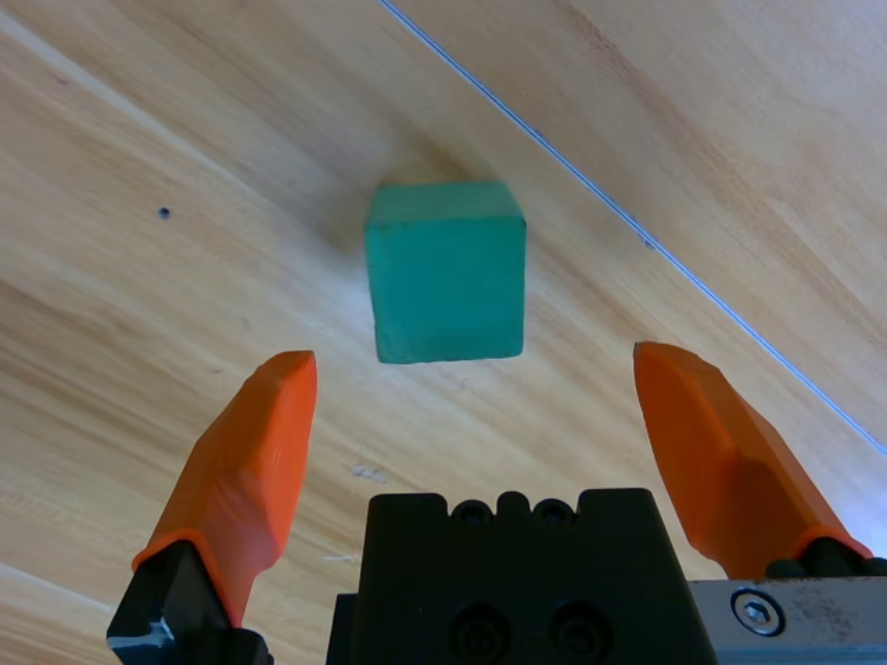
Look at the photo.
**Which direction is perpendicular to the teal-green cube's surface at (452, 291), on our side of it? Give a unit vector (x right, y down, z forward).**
(0.03, 0.44, -0.90)

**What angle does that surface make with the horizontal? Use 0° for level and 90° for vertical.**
1°

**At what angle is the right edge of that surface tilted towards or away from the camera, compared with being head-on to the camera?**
3° away

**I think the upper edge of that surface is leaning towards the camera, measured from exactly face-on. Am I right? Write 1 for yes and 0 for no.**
1

